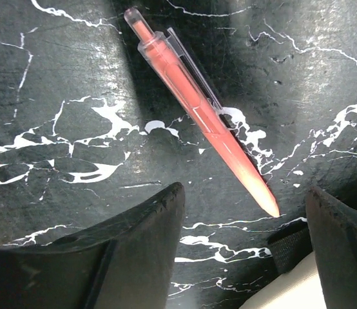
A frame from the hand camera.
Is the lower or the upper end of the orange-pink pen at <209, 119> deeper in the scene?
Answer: Lower.
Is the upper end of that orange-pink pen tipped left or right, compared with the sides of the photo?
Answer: Left.
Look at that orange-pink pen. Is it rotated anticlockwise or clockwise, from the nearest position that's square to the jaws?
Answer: Anticlockwise.
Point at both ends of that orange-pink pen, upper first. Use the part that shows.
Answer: <133, 6> and <275, 217>
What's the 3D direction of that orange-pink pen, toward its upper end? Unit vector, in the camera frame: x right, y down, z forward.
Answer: [-0.54, -0.64, -0.54]
